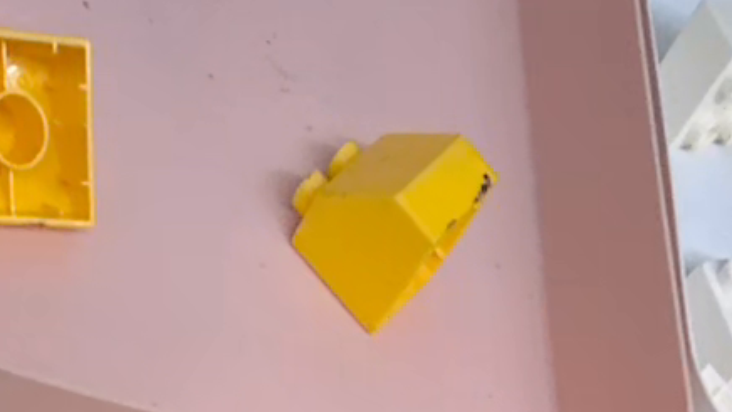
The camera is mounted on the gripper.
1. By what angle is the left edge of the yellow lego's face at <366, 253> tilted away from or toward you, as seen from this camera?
Away by 34 degrees
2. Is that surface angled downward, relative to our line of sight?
Yes
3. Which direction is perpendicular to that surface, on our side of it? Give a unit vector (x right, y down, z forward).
x=-0.52, y=0.30, z=-0.80
